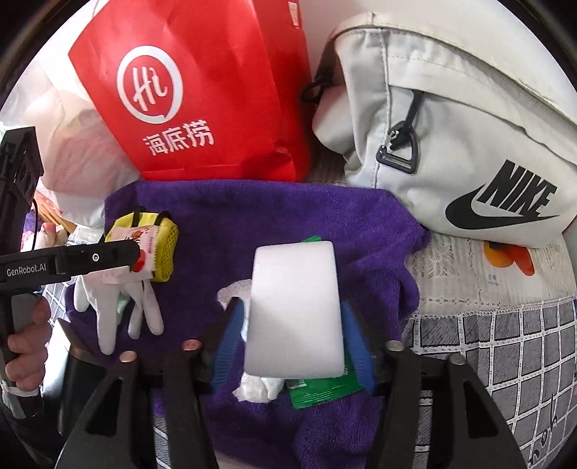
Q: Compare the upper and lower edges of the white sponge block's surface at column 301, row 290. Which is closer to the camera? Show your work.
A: Normal (right, down, forward): x=-0.05, y=-0.72, z=-0.70
Result: lower
